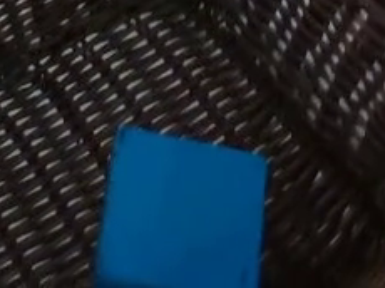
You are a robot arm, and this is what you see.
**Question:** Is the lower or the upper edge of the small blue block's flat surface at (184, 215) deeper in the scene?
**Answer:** upper

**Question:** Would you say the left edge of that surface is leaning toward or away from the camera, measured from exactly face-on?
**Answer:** toward

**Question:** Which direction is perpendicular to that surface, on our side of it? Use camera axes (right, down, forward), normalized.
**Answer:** [0.18, -0.35, -0.92]

